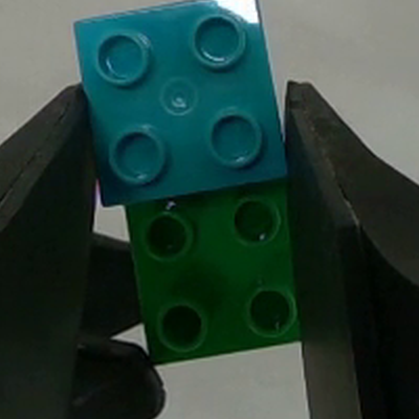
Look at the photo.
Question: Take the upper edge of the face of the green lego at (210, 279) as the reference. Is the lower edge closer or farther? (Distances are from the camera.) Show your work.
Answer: Normal (right, down, forward): [-0.17, 0.27, -0.95]
Result: farther

